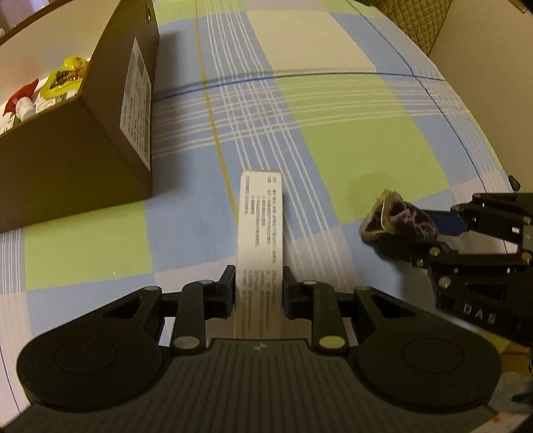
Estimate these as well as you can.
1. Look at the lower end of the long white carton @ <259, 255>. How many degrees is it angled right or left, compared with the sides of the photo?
left by 2 degrees
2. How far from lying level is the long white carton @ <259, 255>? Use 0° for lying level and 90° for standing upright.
2 degrees
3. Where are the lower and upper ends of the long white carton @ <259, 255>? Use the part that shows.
<256, 339> and <262, 170>
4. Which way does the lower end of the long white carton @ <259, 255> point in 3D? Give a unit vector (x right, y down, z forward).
x=-0.03, y=0.96, z=-0.27
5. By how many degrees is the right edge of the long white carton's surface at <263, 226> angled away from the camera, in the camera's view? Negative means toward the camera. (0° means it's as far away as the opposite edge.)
6
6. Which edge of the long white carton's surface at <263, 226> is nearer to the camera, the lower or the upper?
lower
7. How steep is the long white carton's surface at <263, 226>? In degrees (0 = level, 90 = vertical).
2 degrees
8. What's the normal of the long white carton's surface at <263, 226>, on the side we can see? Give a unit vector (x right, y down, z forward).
x=0.12, y=-0.32, z=-0.94
